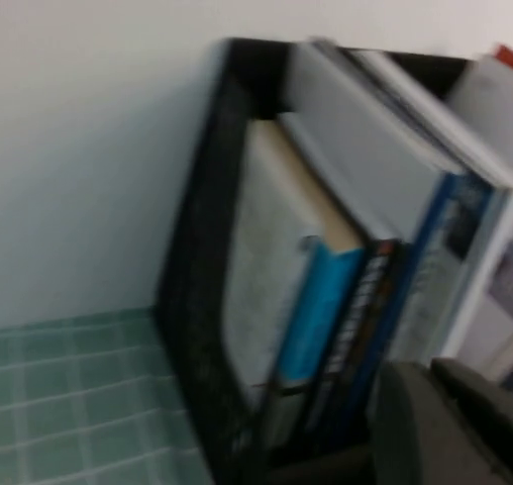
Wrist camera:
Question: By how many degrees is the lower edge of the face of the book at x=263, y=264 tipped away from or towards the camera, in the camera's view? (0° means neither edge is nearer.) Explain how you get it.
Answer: Normal (right, down, forward): (-0.91, -0.01, -0.42)
Result: 0°

